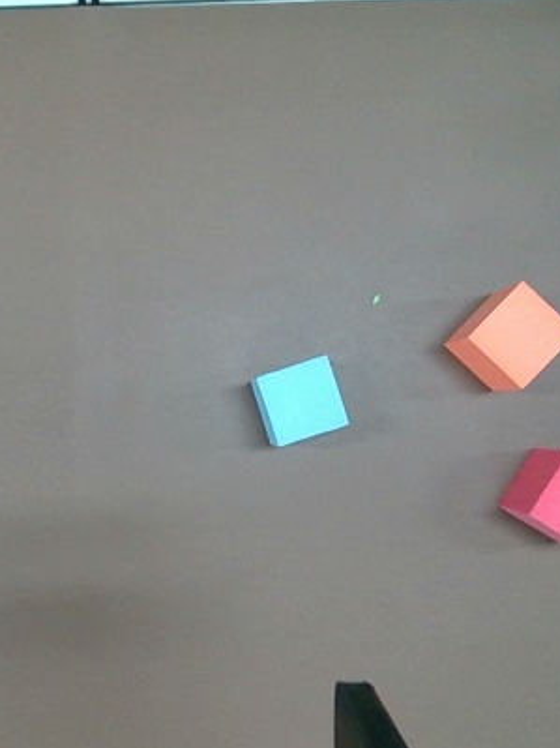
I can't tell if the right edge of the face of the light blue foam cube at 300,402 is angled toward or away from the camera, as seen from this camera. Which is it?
Away
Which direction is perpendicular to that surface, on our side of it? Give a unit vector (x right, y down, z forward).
x=0.12, y=-0.08, z=-0.99
